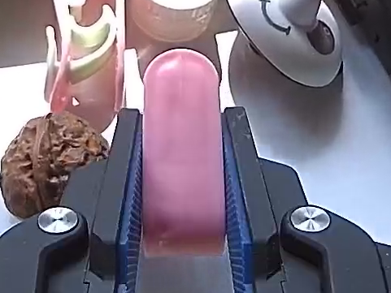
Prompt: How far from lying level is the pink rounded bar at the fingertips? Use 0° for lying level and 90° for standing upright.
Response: 6°

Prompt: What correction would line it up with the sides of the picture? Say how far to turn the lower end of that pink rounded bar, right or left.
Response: turn it left by 1°

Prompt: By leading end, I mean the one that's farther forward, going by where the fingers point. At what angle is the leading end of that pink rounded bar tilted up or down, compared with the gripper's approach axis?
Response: up by 42°

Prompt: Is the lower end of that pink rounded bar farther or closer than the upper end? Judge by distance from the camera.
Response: closer

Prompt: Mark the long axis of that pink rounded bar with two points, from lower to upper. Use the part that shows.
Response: x=183, y=256 and x=178, y=49

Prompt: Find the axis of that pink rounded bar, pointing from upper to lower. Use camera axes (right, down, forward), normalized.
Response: x=0.03, y=0.96, z=-0.27

